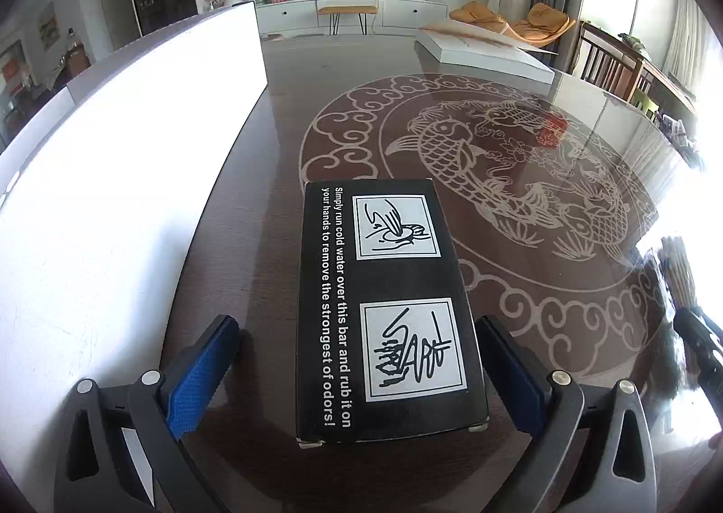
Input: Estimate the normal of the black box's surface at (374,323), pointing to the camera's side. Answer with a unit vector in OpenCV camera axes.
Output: [0.02, -0.55, -0.84]
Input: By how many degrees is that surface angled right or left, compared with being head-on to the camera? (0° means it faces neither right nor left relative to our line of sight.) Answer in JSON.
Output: {"direction": "right", "degrees": 4}
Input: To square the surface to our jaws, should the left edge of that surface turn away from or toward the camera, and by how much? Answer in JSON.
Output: {"turn": "toward", "degrees": 1}
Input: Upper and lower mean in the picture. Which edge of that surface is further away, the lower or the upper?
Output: Upper.
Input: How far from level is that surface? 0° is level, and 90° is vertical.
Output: 2 degrees.
